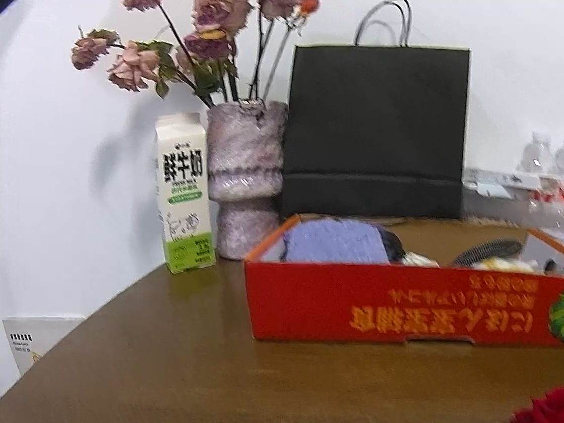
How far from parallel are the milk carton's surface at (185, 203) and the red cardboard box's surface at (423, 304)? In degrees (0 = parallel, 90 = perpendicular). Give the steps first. Normal (right, down, forward): (0.40, 0.10, -0.91)
Other normal: (-0.23, 0.19, -0.95)
Result: 37 degrees.
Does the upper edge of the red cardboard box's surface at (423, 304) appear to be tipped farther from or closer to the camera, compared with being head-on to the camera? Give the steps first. Normal (right, down, forward): (-0.23, 0.19, -0.95)
Result: Closer.
